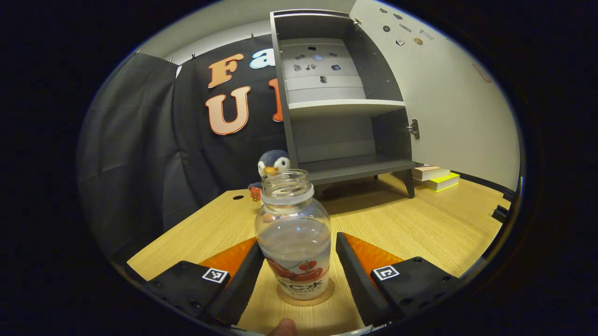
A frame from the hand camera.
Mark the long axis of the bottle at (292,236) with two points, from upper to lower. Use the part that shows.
(281,170) and (306,299)
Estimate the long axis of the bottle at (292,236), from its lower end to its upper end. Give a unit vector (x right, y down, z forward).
[-0.13, -0.99, 0.03]
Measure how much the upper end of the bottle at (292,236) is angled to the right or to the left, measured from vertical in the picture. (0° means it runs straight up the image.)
11° to the left
